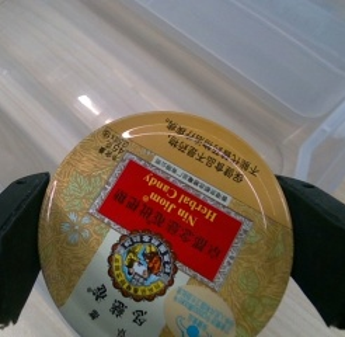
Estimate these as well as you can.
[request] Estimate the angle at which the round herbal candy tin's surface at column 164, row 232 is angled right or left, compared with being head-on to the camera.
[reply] Right by 5 degrees.
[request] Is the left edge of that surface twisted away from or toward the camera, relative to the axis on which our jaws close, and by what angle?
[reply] Away from the camera by 2 degrees.
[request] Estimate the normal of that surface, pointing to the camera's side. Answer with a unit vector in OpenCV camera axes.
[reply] [0.11, -0.19, -0.98]
